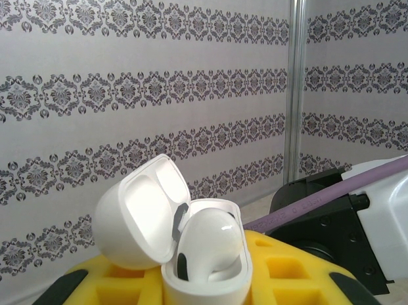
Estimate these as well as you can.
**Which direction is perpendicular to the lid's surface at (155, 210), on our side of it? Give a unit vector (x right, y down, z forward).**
(0.85, -0.51, -0.15)

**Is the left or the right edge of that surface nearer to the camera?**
left

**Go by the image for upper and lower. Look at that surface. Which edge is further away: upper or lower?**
upper

